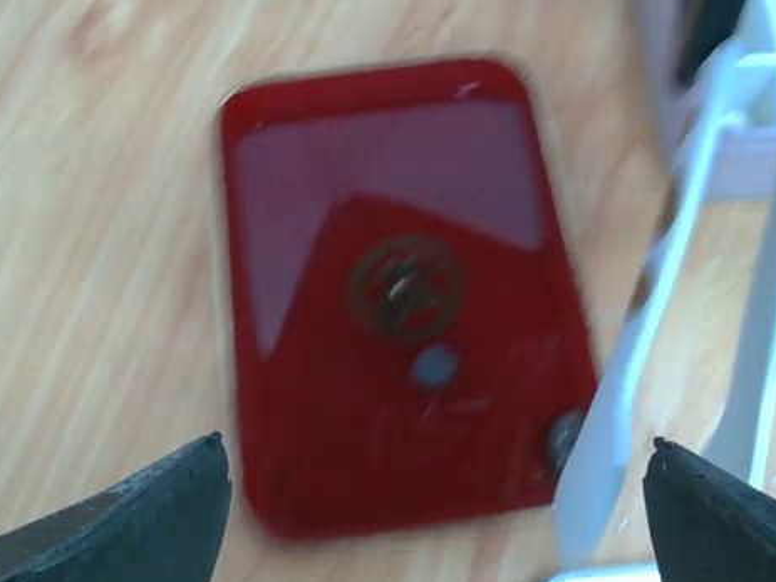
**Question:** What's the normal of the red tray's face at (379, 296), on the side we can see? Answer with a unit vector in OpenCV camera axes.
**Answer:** x=-0.07, y=-0.40, z=-0.91

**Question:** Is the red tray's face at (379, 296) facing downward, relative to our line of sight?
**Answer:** no

